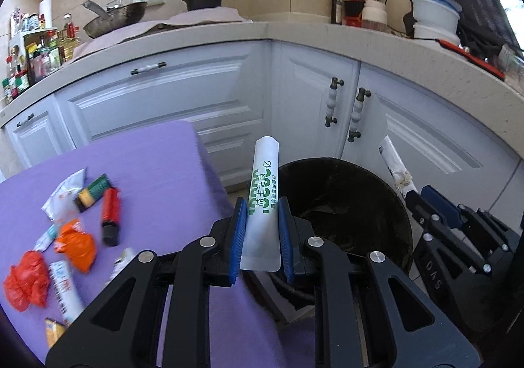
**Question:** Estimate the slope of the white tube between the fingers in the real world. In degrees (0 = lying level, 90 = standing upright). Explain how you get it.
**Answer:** Ends: upper x=268, y=136; lower x=258, y=271
Axis, lower to upper (right, down, forward): (0.07, -0.87, 0.49)
Up: (-0.01, -0.71, -0.70)
Result: 16 degrees.

